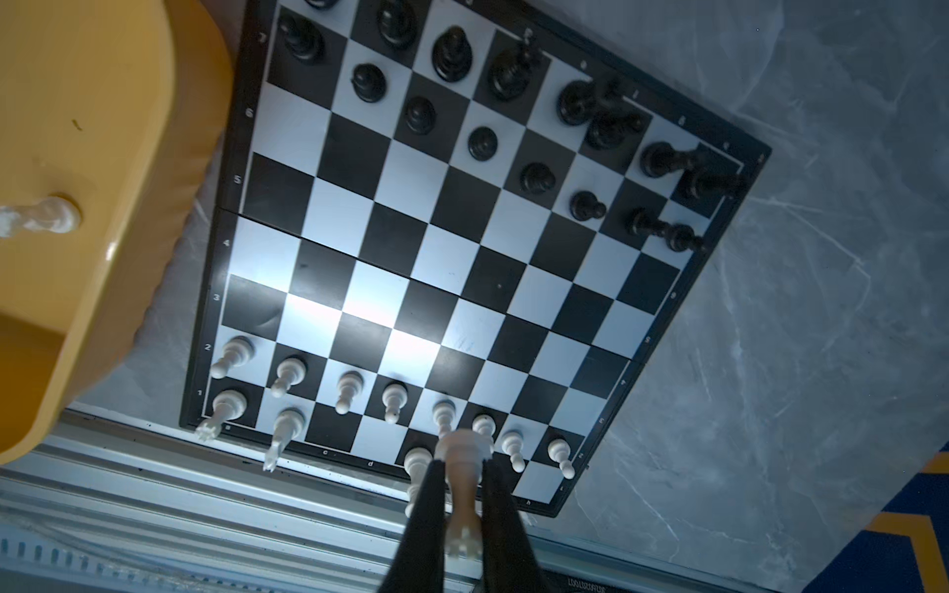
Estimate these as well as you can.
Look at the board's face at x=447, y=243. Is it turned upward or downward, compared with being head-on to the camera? down
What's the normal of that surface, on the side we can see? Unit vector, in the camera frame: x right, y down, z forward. [0.12, 0.35, -0.93]
